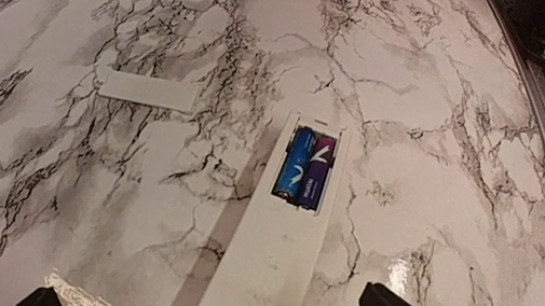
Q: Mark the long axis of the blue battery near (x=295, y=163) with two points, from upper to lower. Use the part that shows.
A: (x=308, y=128) and (x=282, y=199)
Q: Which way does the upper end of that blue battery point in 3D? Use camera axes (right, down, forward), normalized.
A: (0.30, -0.69, 0.65)
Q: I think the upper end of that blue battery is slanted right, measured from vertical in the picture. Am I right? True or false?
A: True
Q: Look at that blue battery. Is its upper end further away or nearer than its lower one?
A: Further away
